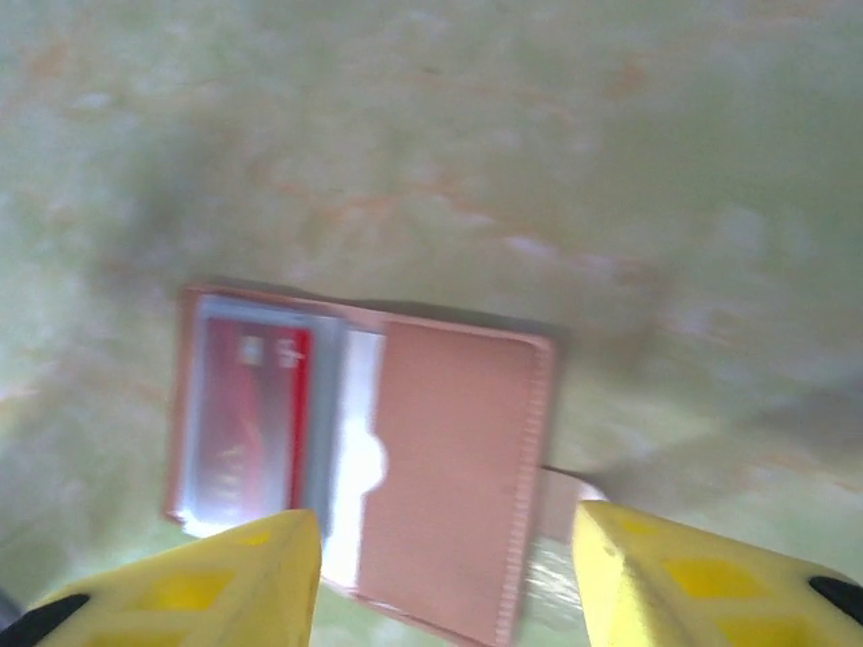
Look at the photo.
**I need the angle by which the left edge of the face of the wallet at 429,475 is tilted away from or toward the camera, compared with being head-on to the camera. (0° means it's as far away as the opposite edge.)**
24° away from the camera.

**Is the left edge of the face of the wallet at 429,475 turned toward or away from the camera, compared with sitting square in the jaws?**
Away from the camera.

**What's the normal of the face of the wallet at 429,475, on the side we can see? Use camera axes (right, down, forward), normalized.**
(-0.38, 0.01, -0.92)

